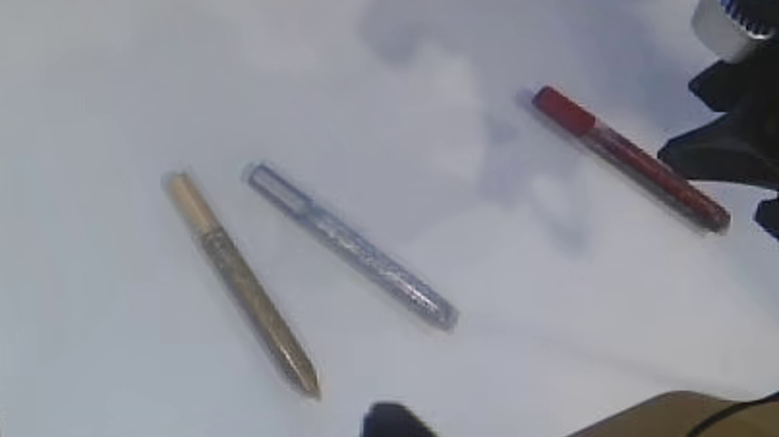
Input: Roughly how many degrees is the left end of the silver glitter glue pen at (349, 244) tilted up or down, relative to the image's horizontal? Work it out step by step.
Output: Ends: left (249, 169); right (454, 323)
Result: up by 37°
